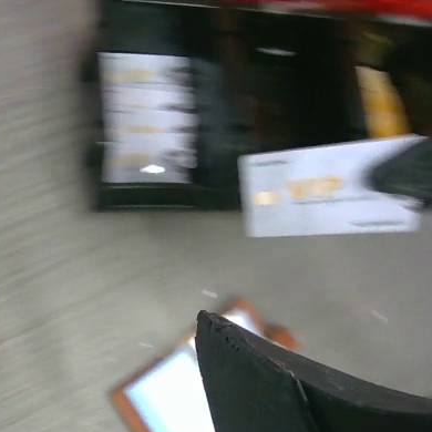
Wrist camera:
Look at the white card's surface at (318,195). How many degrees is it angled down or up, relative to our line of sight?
6 degrees down
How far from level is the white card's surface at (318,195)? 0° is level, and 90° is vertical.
49 degrees
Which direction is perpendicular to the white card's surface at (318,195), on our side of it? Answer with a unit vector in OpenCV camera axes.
x=-0.26, y=0.14, z=-0.96
